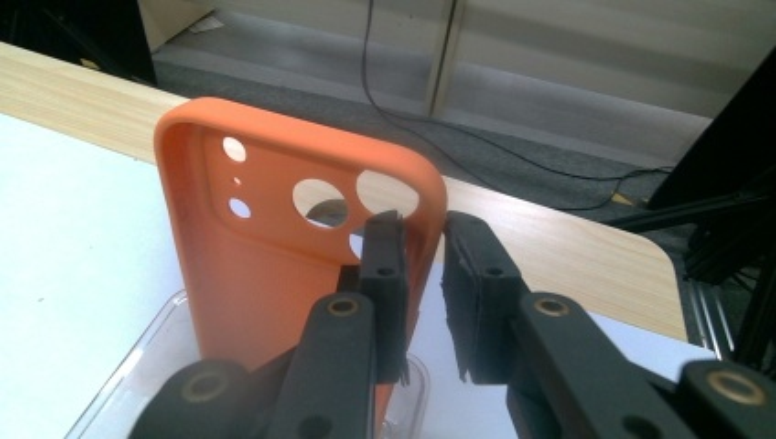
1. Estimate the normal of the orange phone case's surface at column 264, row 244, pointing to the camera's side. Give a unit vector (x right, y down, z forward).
x=-0.17, y=0.54, z=-0.83
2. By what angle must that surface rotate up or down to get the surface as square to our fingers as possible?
Turn it 15 degrees up
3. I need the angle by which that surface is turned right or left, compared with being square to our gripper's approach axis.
10 degrees left
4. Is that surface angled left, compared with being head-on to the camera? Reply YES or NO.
YES
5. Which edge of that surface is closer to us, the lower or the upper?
Upper
